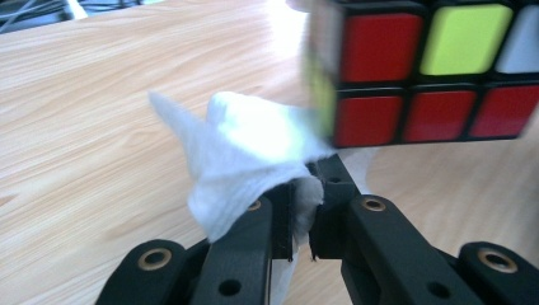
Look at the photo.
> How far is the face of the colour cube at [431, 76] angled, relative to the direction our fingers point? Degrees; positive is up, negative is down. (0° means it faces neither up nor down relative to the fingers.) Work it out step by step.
Normal (right, down, forward): (0.02, 0.59, -0.81)
Fingers: (0.00, -0.30, 0.95)
Result: -19
